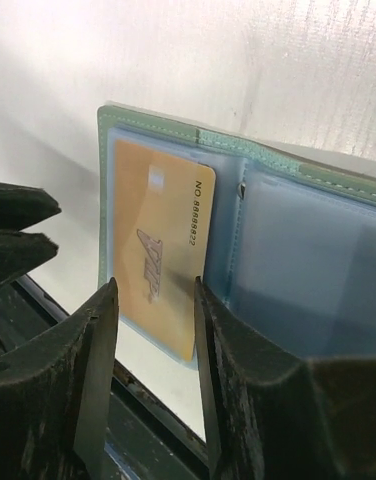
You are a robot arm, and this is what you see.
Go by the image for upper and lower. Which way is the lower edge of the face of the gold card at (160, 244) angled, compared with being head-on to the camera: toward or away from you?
away from me

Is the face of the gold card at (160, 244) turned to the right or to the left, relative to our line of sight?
to the left

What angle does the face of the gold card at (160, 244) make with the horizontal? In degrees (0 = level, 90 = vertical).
1 deg

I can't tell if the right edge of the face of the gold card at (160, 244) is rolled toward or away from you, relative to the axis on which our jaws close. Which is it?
toward me

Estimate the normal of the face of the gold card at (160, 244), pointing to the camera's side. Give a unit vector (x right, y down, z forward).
(-0.66, 0.28, -0.70)

